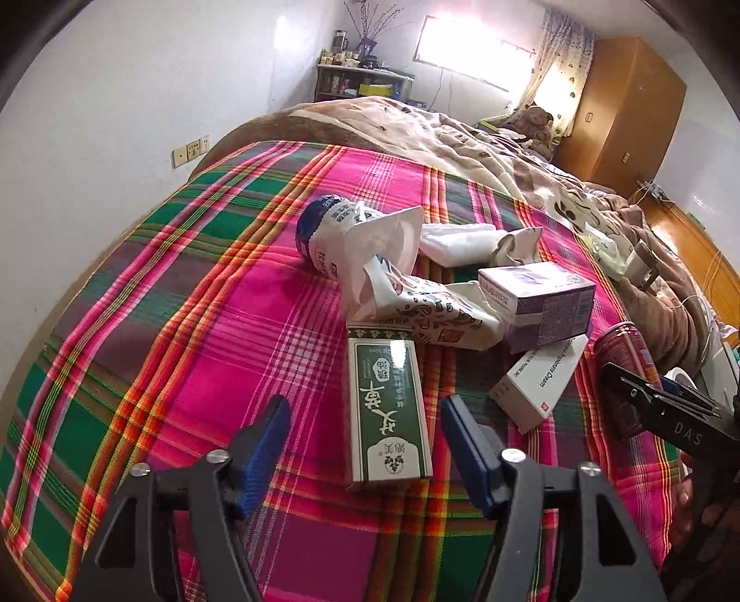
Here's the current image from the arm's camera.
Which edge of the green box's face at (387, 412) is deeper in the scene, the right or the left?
Right
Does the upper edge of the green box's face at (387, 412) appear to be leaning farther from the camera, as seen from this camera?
Yep
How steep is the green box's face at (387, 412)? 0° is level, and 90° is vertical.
5 degrees
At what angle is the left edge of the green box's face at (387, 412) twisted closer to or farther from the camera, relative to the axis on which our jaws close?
Closer by 6 degrees
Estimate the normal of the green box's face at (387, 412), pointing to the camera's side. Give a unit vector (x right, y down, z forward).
(0.13, -0.63, -0.77)
